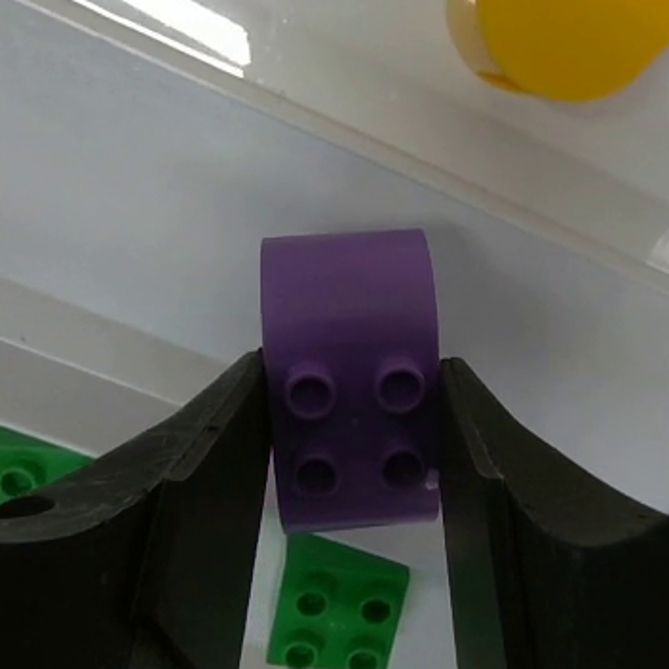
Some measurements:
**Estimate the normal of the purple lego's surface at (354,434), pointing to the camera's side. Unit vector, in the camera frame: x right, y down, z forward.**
(0.01, 0.27, -0.96)

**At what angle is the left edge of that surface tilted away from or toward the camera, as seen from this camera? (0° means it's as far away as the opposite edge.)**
3 deg toward the camera

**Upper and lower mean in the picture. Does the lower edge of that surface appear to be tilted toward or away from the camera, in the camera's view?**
away from the camera

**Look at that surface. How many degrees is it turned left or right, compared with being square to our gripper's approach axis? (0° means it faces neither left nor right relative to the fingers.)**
6 deg right

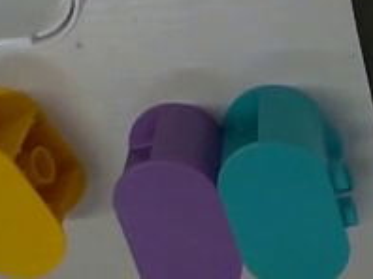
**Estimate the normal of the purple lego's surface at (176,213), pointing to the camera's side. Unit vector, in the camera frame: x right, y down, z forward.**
(-0.14, 0.61, -0.78)

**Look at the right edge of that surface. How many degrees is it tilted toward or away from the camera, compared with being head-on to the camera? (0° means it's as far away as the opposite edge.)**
11 deg toward the camera

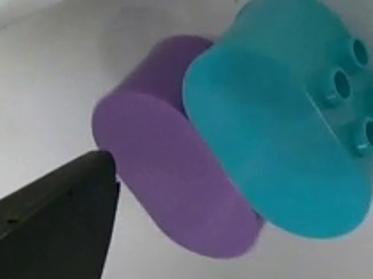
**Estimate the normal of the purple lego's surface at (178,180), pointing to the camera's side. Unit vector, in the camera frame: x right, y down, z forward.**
(-0.46, 0.59, -0.66)

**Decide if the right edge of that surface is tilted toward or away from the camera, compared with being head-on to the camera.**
toward the camera

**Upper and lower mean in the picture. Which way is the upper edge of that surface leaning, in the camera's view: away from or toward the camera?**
toward the camera

